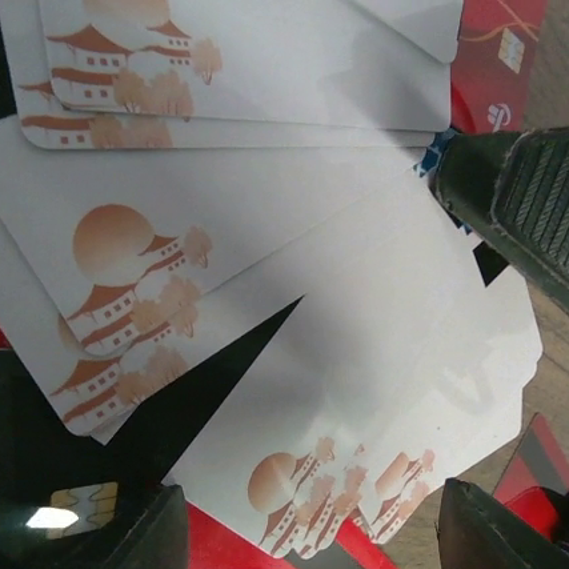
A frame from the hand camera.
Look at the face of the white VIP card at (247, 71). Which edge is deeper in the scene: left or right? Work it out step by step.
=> Normal (right, down, forward): (0.57, 0.19, -0.80)
Result: right
